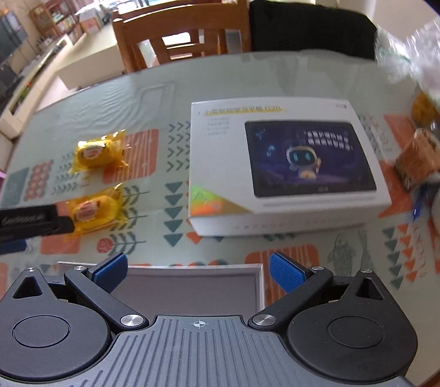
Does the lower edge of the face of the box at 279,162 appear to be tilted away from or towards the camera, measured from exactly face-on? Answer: Towards
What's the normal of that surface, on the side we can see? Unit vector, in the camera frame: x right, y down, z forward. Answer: (-0.07, -0.43, -0.90)
